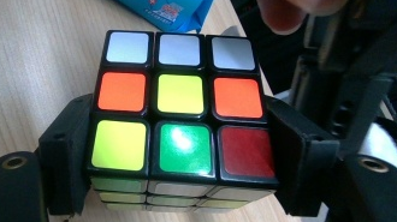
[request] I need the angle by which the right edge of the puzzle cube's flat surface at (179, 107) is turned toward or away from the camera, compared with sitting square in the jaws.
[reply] 0 degrees
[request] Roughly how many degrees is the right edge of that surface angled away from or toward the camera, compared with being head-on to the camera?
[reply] Away from the camera by 7 degrees
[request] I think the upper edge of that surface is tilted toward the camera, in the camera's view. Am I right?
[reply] No
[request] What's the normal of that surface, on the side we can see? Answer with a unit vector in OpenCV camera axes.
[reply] (0.17, -0.45, -0.88)
